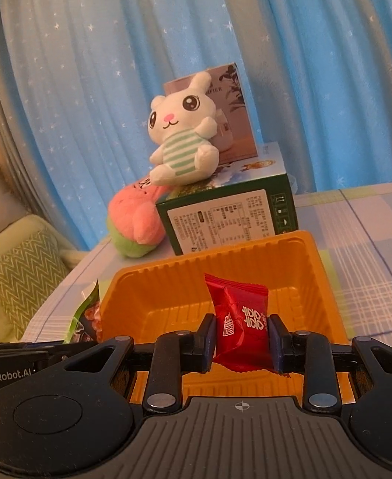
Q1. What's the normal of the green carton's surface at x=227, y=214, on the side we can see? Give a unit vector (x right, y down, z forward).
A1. [-0.24, 0.46, -0.86]

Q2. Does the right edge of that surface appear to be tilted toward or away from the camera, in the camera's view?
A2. toward the camera

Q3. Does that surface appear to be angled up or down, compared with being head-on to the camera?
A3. down

